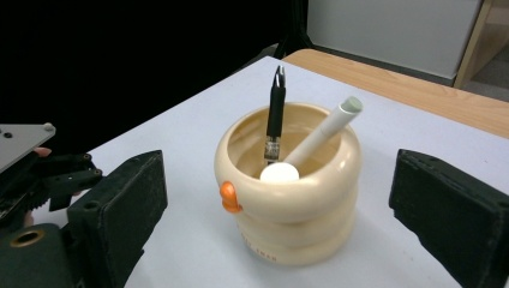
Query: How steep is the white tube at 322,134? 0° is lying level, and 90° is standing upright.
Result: 49 degrees.
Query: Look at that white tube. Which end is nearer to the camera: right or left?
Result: Right.
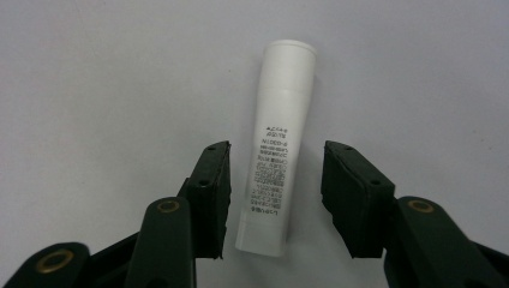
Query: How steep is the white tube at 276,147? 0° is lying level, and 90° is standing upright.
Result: 4 degrees.
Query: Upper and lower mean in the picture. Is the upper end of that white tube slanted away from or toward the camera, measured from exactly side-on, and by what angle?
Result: 3 degrees away.
